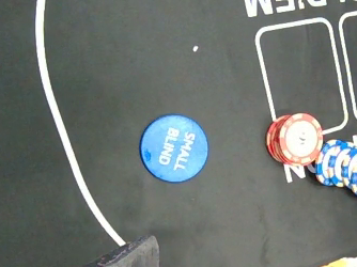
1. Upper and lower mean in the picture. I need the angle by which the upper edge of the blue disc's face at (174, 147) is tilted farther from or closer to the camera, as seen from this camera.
3° closer
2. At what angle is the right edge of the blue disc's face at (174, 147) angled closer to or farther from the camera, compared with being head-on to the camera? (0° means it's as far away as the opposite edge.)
12° farther
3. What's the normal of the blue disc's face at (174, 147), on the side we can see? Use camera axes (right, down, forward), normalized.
x=0.22, y=0.02, z=-0.98
